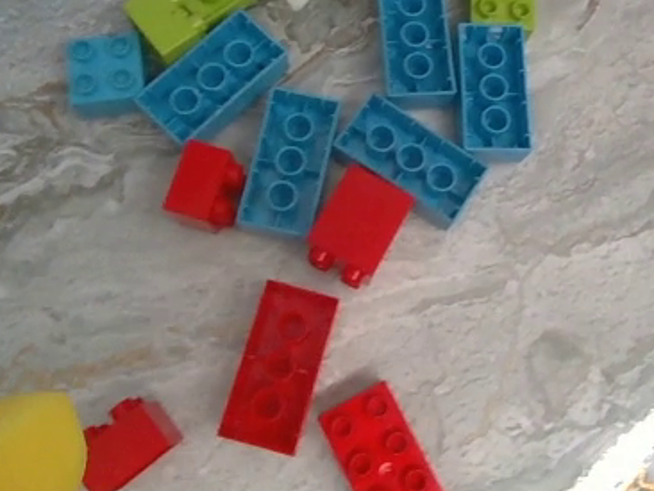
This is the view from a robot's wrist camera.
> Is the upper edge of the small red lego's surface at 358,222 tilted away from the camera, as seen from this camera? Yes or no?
yes
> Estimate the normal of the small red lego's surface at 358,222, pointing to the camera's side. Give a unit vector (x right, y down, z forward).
x=-0.01, y=-0.17, z=-0.99
